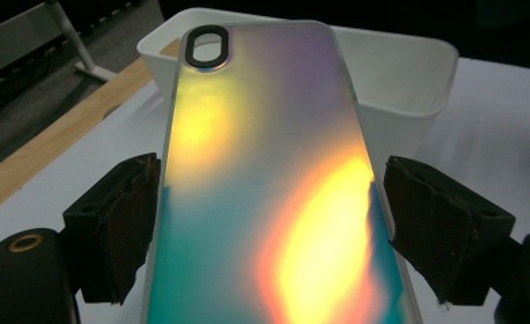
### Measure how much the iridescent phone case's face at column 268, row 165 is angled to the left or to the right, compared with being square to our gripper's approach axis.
Left by 2°

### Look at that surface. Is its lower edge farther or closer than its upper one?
Closer

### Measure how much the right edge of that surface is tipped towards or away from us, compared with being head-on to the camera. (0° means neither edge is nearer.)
Away by 3°

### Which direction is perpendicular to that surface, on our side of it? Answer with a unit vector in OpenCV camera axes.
[0.04, -0.46, -0.89]

